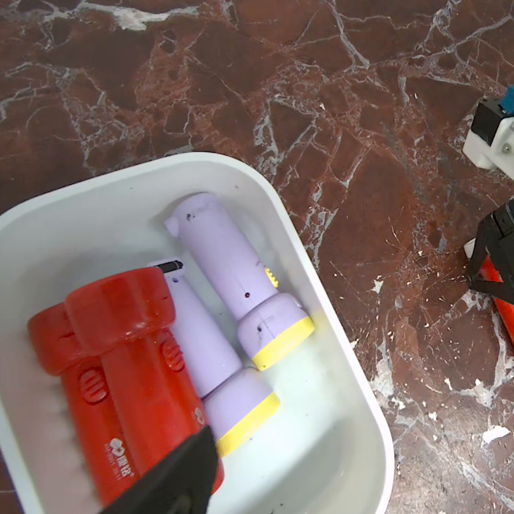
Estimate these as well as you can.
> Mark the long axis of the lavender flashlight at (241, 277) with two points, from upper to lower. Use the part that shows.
(189, 197) and (289, 352)
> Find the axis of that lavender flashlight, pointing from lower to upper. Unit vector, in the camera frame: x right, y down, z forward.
x=-0.53, y=-0.79, z=0.31
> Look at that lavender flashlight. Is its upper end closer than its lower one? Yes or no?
No
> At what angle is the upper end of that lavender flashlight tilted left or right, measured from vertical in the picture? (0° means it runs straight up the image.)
33 degrees left
